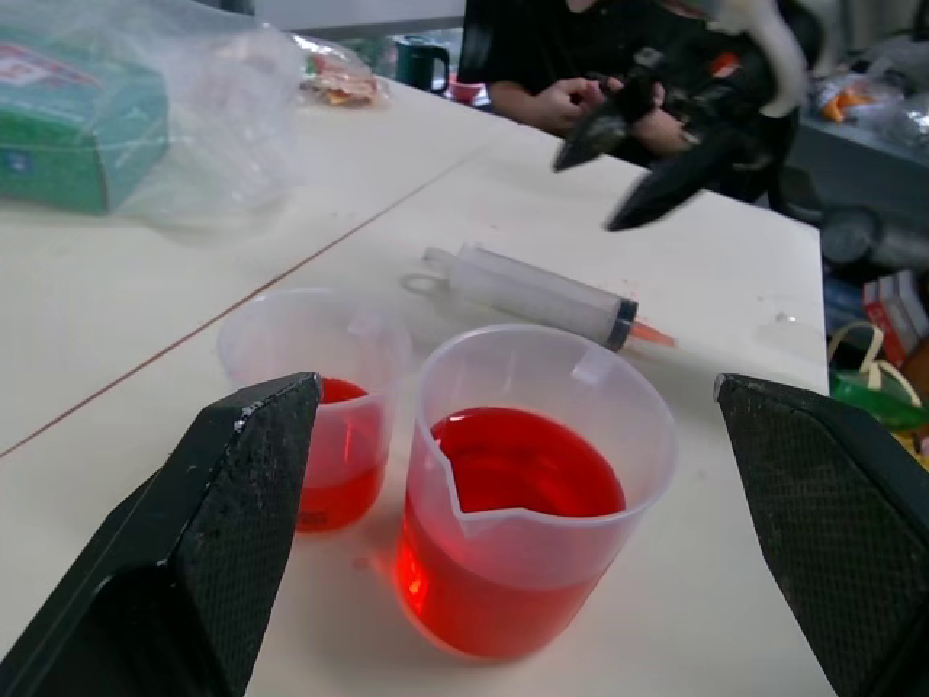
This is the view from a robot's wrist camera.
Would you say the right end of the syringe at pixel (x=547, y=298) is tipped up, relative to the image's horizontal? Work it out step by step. Ends: right (x=674, y=343); left (x=424, y=257)
Result: no
